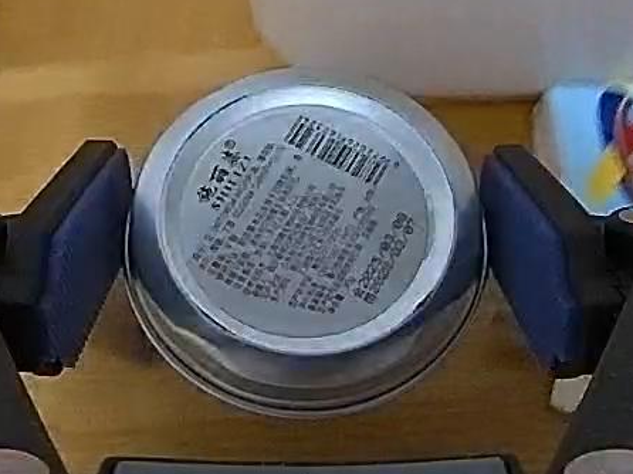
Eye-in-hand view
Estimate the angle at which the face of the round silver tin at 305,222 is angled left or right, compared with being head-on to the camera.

0 deg

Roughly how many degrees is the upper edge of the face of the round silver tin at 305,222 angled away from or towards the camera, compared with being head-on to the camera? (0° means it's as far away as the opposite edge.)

15 deg away

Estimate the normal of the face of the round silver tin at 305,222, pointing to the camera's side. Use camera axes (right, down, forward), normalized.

[0.01, -0.25, -0.97]

